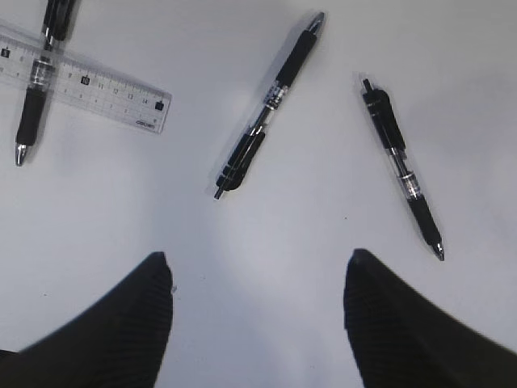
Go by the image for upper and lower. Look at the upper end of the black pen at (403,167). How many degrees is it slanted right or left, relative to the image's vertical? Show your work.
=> Ends: upper (367,78); lower (440,261)
Result: 22 deg left
